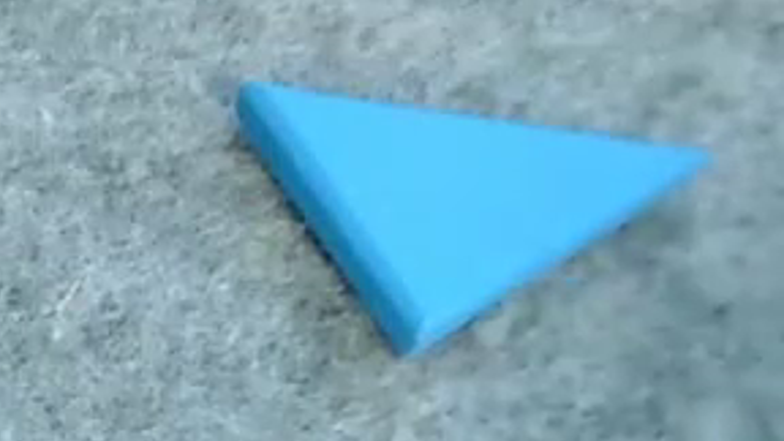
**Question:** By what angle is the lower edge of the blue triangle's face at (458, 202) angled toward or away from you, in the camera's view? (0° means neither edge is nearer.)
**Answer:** toward me by 27°

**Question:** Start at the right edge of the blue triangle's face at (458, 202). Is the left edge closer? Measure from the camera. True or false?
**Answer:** true

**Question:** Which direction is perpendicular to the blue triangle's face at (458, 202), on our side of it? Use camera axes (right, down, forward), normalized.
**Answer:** [0.23, -0.44, -0.87]

